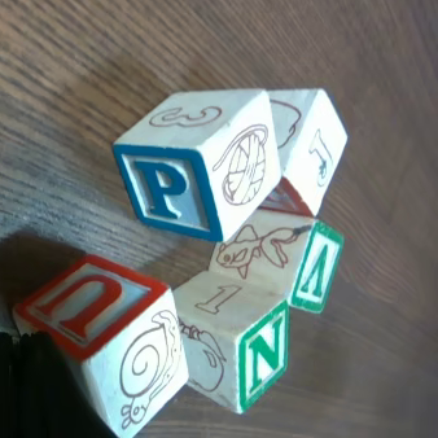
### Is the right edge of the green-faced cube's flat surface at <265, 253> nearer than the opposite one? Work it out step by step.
Normal (right, down, forward): x=-0.47, y=-0.24, z=-0.85
Result: yes

